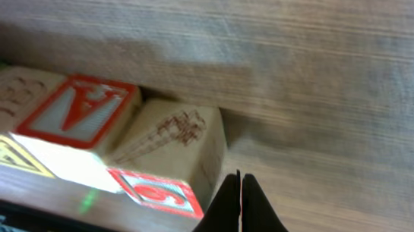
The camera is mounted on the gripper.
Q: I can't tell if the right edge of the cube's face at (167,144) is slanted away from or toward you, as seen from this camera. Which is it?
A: toward
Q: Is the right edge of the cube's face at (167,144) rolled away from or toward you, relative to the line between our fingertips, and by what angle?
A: 0 degrees
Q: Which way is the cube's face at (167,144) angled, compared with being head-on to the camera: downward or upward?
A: up
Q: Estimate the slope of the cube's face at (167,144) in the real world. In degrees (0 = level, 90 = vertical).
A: 87 degrees
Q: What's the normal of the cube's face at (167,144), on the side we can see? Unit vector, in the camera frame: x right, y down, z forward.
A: (-0.11, -0.60, -0.80)
